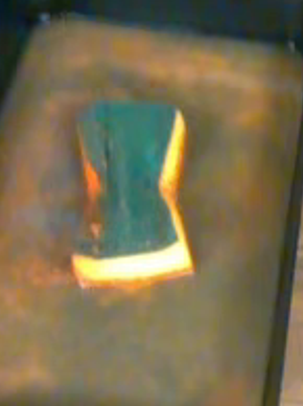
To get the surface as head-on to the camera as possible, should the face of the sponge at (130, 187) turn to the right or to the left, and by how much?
Turn it 10 degrees right

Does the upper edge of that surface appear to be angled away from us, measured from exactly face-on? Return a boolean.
True

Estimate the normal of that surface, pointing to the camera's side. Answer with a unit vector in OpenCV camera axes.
(-0.13, -0.50, -0.86)

